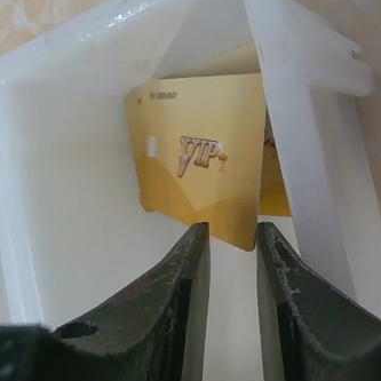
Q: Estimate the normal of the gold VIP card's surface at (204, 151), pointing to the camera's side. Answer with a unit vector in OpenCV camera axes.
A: (-0.79, 0.02, -0.62)
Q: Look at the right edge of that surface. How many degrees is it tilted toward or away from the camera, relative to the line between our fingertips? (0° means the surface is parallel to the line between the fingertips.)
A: toward by 46°
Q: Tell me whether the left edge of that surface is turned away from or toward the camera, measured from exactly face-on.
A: away
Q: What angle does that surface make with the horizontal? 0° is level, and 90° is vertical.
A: 16°
